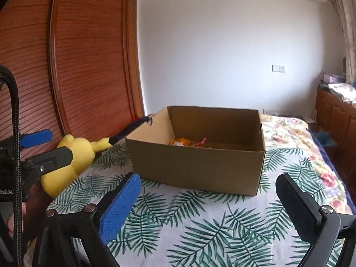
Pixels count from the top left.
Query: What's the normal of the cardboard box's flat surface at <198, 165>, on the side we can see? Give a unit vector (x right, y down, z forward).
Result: (-0.37, 0.49, -0.79)
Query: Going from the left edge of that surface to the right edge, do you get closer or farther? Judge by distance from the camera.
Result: closer
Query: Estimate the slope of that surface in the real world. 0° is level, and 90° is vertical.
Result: 87 degrees
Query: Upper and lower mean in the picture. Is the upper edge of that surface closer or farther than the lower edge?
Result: closer
